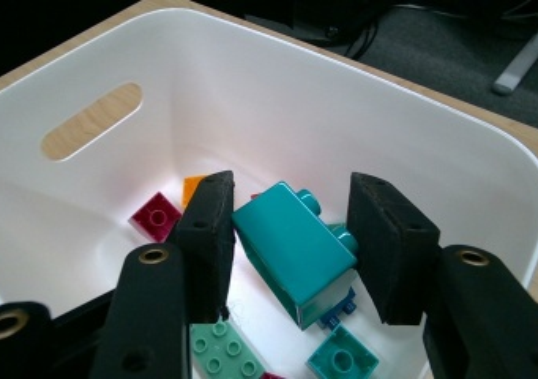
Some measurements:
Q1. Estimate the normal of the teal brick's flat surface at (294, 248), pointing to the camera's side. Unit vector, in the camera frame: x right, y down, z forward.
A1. (-0.09, -0.51, -0.86)

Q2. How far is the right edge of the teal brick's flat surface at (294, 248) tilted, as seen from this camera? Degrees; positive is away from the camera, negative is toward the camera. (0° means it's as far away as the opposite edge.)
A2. -2

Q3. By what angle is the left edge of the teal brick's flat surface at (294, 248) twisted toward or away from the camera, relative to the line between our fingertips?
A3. away by 7 degrees

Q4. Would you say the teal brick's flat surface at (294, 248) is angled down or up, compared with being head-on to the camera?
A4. up

